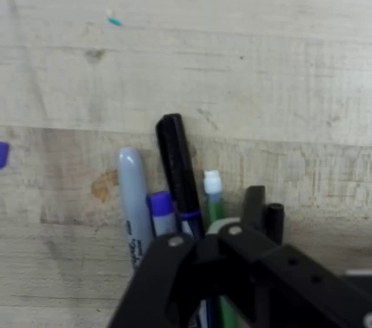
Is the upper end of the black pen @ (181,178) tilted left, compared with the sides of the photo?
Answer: yes
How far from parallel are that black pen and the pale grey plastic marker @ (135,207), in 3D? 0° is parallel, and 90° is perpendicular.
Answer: 8°
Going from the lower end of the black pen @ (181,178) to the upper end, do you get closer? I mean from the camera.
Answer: yes
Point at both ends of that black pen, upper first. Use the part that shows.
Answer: (165,114) and (196,240)
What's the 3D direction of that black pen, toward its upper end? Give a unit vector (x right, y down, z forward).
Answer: [-0.22, -0.96, -0.15]
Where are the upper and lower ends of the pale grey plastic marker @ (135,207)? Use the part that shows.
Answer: (127,147) and (142,267)
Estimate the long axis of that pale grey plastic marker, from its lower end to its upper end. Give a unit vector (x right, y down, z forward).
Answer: [-0.09, -0.99, -0.13]
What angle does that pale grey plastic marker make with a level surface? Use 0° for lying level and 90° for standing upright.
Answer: 4°
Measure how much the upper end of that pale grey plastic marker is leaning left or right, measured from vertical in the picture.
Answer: left by 7°
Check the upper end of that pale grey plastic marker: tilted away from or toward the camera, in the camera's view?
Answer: toward
